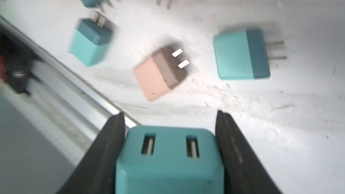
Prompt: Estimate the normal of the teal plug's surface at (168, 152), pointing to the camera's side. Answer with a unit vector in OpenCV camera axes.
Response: (0.04, -0.86, -0.51)

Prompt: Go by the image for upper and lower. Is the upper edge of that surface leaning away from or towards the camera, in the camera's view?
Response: away

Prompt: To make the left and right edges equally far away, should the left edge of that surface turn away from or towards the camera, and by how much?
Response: turn it away from the camera by 3 degrees

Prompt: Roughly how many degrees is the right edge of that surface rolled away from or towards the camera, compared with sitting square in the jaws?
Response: away by 2 degrees

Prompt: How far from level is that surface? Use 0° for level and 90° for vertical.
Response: 80 degrees

